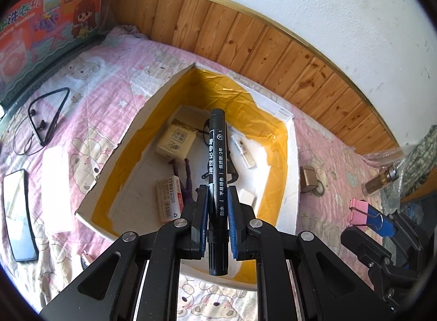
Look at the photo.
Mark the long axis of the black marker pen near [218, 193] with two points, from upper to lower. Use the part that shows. [219, 108] and [217, 276]
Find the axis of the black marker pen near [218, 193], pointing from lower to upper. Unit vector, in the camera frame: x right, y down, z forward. [0.01, -0.94, 0.34]
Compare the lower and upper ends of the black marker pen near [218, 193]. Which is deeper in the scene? upper
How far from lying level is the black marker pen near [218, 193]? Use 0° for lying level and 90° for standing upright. 8 degrees
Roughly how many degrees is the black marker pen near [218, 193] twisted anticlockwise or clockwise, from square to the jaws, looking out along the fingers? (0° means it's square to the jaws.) clockwise by 1 degree
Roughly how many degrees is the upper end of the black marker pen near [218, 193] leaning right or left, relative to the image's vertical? right by 1 degree
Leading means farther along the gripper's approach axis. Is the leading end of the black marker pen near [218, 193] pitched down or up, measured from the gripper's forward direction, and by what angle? up by 49 degrees
